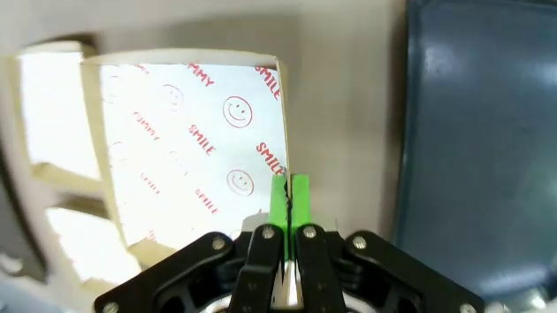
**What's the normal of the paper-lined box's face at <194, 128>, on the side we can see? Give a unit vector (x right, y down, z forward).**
x=-0.24, y=0.42, z=-0.87

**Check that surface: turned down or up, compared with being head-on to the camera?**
Down.

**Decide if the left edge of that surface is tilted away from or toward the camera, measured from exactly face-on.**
Away from the camera.

